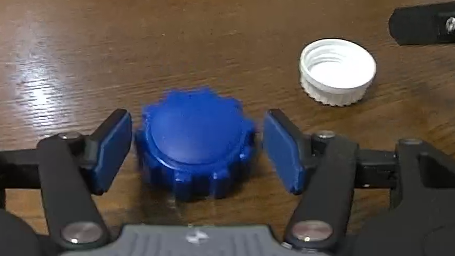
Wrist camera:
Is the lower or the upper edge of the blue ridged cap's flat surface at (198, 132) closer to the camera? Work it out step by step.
Normal (right, down, forward): x=0.08, y=-0.60, z=-0.80
Result: lower

